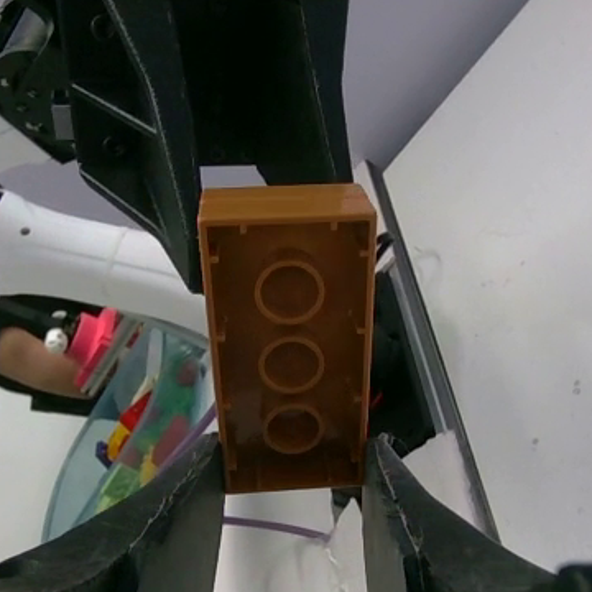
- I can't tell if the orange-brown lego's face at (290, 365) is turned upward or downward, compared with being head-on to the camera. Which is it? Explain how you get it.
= Normal (right, down, forward): x=0.01, y=0.39, z=-0.92
Result: down
